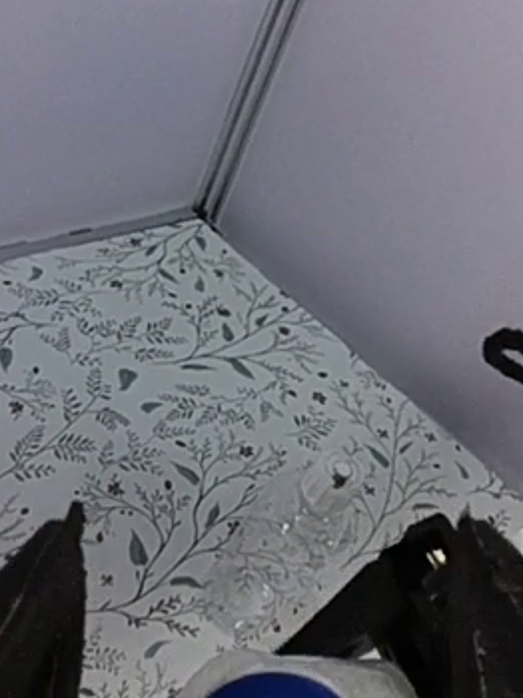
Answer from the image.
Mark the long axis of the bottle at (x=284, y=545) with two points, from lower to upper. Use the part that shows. (x=227, y=636) and (x=339, y=452)
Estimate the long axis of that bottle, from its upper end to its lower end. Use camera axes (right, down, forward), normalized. (-0.42, 0.48, -0.77)
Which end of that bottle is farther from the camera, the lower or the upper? Upper
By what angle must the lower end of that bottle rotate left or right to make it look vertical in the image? Turn it 31° right
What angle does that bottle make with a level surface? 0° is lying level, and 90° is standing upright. 0°
